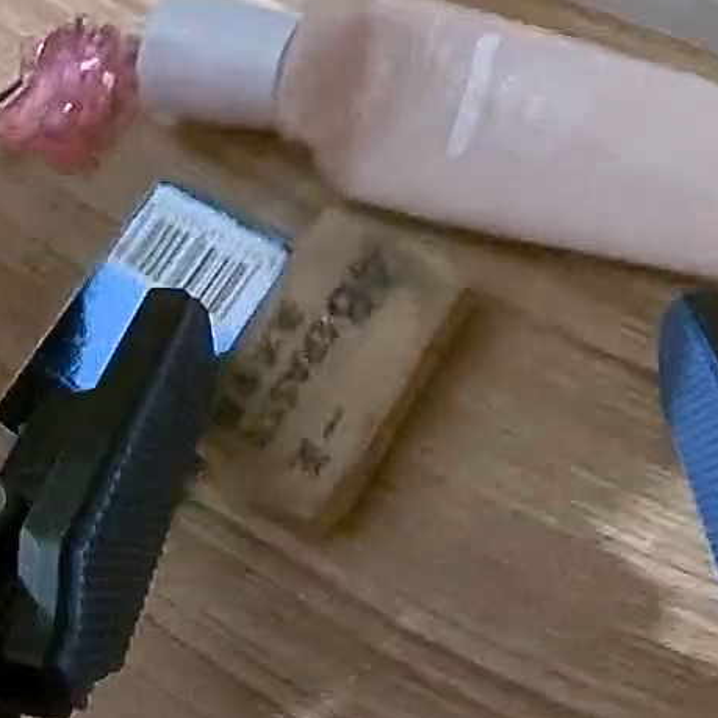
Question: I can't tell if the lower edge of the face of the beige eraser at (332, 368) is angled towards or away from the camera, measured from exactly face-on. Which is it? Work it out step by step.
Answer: Normal (right, down, forward): (-0.14, -0.29, -0.95)
Result: towards

